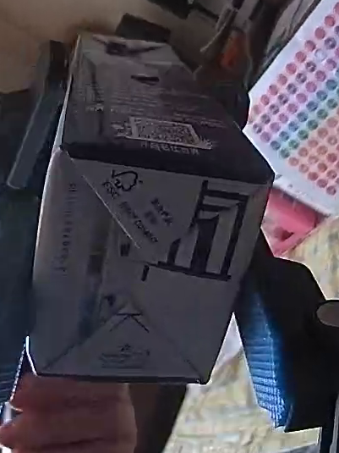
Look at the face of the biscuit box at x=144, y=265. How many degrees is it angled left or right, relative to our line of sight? Right by 5 degrees.
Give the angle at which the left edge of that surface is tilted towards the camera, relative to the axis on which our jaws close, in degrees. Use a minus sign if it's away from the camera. 3
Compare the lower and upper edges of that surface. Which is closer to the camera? Upper.
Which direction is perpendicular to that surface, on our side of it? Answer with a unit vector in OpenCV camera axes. (0.12, 0.42, -0.90)
